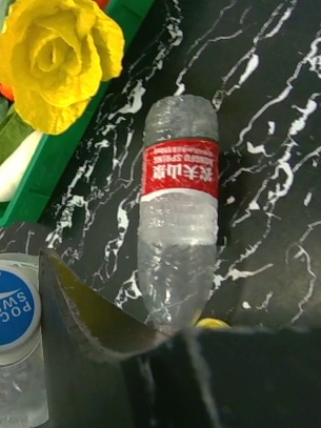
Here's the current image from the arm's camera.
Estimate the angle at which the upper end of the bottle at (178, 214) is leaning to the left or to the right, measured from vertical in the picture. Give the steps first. Ends: upper (183, 95); lower (173, 334)
Result: To the right by 2°
